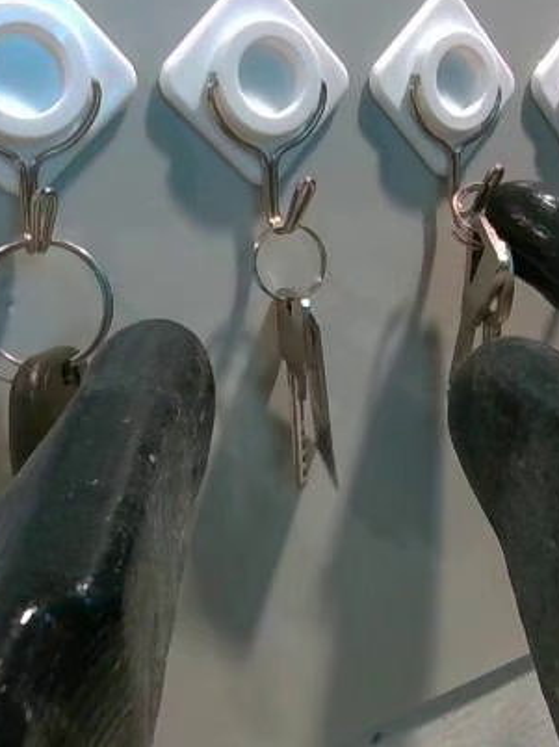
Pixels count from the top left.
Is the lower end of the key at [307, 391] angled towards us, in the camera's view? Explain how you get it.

Ends: lower [318, 488]; upper [296, 297]
Axis, upper to lower (right, down, forward): (0.12, 0.94, 0.31)
Result: Nope

